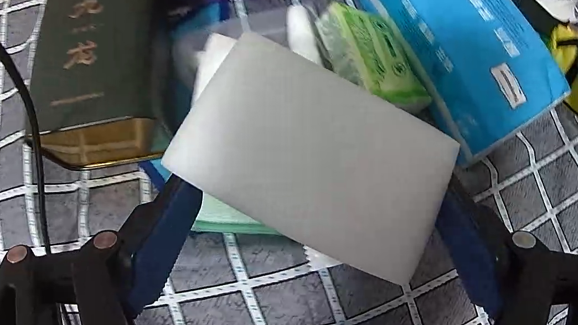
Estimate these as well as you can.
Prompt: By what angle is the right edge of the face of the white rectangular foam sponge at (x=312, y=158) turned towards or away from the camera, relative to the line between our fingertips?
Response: 7° away

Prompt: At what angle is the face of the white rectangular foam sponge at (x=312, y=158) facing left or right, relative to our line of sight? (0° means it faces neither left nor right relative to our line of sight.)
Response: 8° right

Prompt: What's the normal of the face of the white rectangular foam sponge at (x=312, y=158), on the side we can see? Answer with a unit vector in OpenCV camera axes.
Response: (0.07, -0.09, -0.99)

